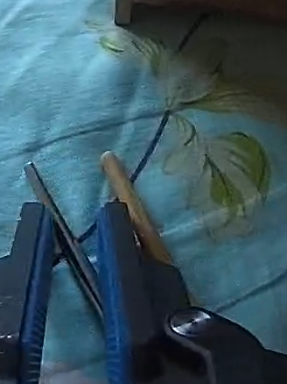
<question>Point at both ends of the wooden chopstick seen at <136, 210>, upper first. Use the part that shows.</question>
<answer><104, 152> and <167, 267></answer>
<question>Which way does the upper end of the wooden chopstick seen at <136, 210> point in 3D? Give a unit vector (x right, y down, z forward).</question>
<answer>x=-0.47, y=-0.84, z=0.25</answer>
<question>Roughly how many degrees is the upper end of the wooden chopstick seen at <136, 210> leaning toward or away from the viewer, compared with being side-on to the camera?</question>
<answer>away by 13 deg</answer>
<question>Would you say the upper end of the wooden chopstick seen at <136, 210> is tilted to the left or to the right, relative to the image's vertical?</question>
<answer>left</answer>
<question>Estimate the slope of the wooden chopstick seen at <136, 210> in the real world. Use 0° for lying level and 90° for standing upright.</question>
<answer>0 deg</answer>
